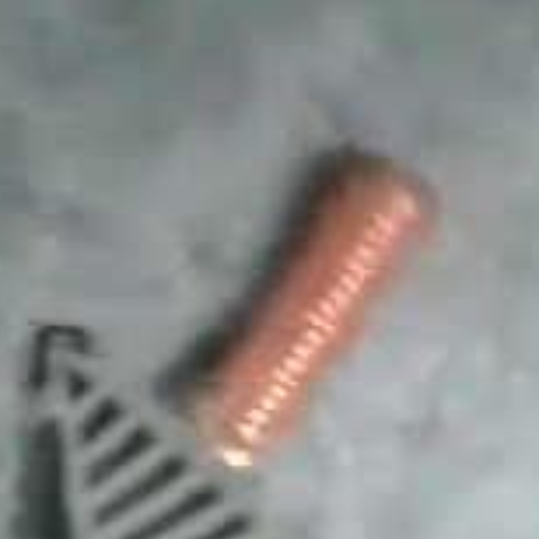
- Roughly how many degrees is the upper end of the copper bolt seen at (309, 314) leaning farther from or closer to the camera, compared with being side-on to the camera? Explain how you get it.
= Ends: upper (403, 170); lower (217, 455)
Axis, lower to upper (right, down, forward): [0.50, -0.81, -0.31]
Result: 19 degrees closer
